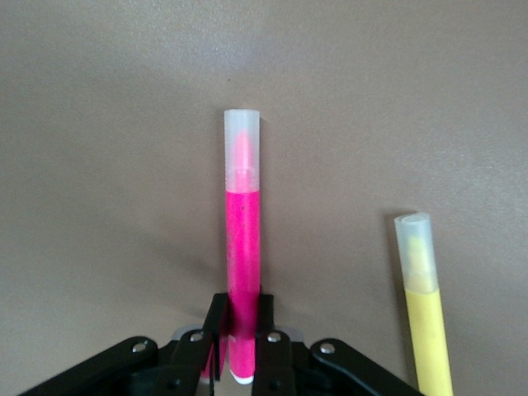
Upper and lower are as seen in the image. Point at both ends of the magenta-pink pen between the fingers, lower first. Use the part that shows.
(243, 384) and (242, 109)

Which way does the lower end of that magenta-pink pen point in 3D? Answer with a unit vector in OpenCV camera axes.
[-0.01, 0.99, 0.14]

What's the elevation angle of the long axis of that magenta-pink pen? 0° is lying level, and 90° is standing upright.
2 deg

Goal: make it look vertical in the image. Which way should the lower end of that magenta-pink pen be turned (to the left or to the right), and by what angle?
0 deg

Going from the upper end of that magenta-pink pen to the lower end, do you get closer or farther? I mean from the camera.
farther

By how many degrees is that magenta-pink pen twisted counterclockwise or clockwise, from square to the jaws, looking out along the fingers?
clockwise by 1 deg

